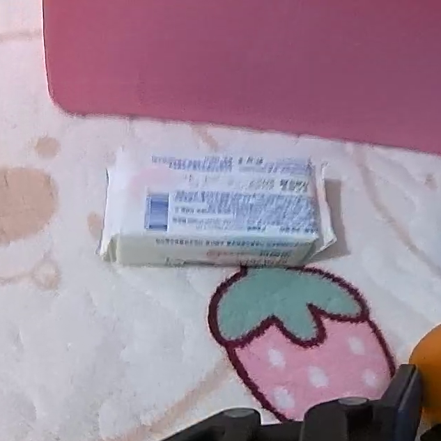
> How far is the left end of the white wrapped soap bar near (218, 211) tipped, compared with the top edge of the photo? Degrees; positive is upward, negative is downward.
2
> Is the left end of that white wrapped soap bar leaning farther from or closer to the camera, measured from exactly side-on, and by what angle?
4° closer
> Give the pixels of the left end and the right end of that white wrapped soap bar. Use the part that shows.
(100, 208) and (337, 216)
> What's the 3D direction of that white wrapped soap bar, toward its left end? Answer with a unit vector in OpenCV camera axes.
[-1.00, -0.03, -0.07]
